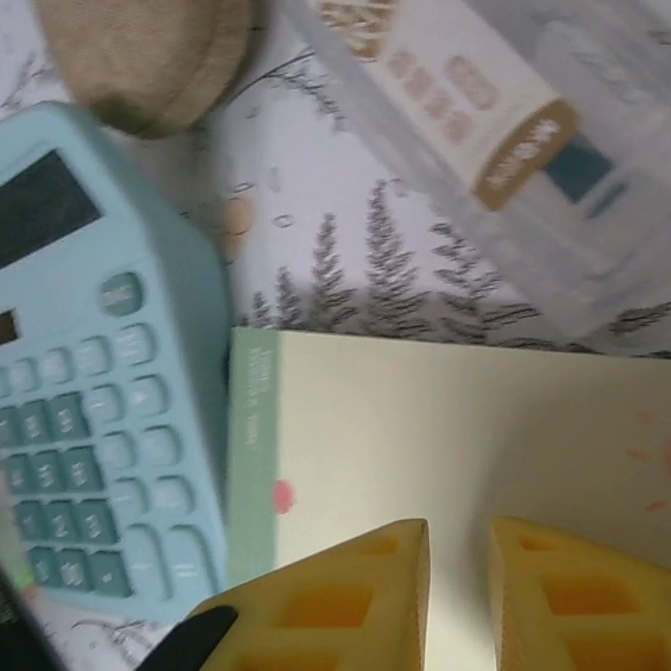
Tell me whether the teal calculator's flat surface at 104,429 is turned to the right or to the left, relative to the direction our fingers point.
left

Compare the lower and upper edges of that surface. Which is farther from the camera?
lower

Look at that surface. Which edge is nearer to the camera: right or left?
right

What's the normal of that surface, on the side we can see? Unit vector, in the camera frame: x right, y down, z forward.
[-0.63, 0.15, -0.76]

